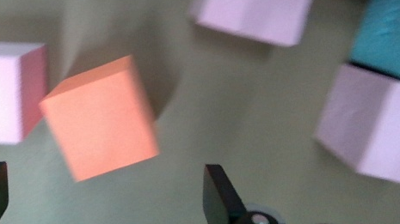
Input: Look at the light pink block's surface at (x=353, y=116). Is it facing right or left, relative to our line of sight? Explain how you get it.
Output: Normal (right, down, forward): x=-0.94, y=-0.22, z=-0.26
Result: left
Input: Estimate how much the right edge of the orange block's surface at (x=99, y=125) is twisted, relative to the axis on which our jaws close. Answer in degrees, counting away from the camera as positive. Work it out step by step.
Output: Normal (right, down, forward): x=0.19, y=0.34, z=-0.92
Line between the fingertips: x=0.98, y=-0.04, z=0.20
Result: -1
